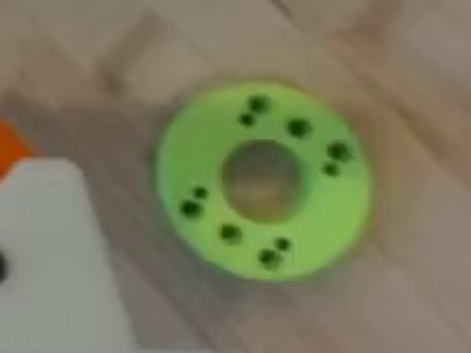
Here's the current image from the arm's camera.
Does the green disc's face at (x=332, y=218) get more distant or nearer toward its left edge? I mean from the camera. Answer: Nearer.
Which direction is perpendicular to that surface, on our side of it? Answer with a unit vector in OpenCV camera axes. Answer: x=0.23, y=-0.02, z=-0.97
